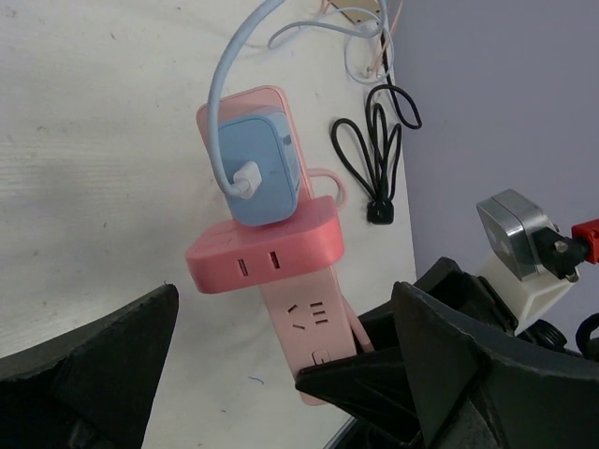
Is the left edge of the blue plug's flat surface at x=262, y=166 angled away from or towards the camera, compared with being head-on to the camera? away
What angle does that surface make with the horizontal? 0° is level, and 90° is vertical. 59°
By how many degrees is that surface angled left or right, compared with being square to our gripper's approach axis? 5° left
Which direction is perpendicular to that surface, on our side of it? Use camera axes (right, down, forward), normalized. (-0.08, 0.29, -0.95)
